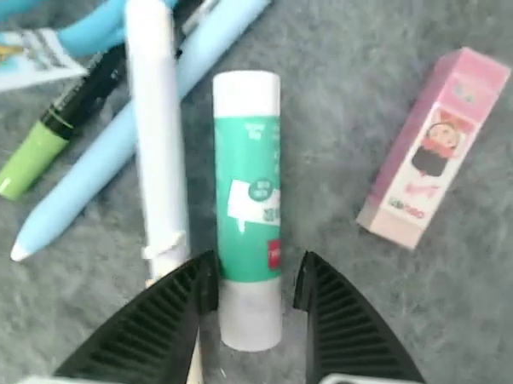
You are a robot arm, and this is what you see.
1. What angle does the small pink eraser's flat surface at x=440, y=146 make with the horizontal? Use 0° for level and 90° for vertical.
3 deg
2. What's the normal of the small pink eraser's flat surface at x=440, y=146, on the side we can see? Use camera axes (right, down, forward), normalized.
[-0.01, 0.08, -1.00]
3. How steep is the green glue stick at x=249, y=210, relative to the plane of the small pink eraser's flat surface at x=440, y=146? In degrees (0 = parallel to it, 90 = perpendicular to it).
4 deg
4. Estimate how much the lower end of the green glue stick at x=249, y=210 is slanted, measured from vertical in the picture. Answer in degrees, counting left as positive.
-2
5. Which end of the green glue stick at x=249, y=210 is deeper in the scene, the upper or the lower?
lower
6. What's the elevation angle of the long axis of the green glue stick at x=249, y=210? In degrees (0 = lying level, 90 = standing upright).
3 deg
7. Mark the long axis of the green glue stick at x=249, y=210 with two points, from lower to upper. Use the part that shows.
x=253, y=351 and x=244, y=70
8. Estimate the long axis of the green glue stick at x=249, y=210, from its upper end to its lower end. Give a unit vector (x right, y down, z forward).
[0.03, 0.99, 0.14]
